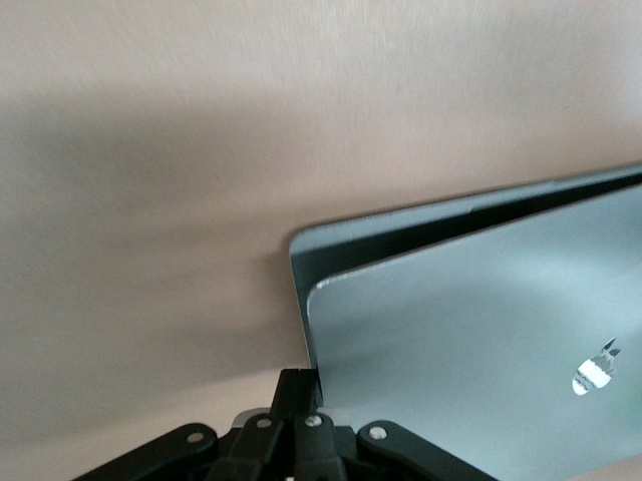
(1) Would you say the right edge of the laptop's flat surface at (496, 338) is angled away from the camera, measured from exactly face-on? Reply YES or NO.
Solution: YES
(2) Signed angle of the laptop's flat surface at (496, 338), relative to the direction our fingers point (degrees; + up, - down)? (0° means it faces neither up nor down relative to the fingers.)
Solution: -21
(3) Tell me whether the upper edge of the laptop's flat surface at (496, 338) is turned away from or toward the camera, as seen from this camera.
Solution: Toward
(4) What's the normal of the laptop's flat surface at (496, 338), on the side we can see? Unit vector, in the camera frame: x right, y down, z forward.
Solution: [0.24, 0.41, -0.88]
